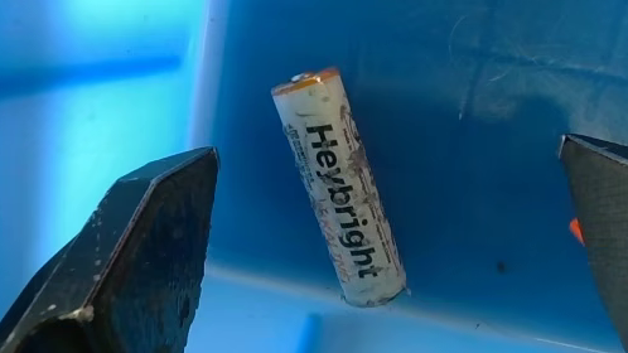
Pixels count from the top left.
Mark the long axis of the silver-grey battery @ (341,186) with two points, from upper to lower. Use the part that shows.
(301,74) and (382,303)
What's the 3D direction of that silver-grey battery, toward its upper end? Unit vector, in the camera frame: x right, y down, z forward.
[-0.34, -0.92, -0.20]
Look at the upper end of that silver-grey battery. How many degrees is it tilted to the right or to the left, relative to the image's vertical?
Left by 20 degrees.
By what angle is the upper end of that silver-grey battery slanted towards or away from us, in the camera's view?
Towards by 15 degrees.
